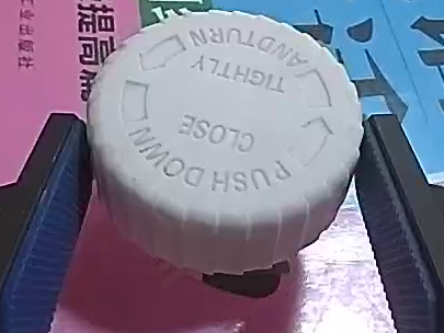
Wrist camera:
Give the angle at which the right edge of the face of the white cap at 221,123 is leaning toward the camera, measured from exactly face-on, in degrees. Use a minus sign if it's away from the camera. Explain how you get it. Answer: Normal (right, down, forward): [0.06, -0.46, -0.89]
Result: -4
